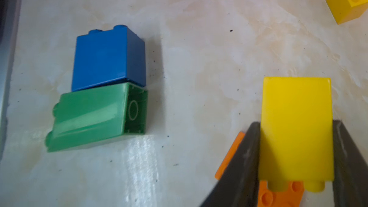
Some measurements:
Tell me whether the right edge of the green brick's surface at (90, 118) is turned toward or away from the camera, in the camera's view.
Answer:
Toward
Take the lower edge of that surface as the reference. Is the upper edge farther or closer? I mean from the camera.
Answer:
Farther
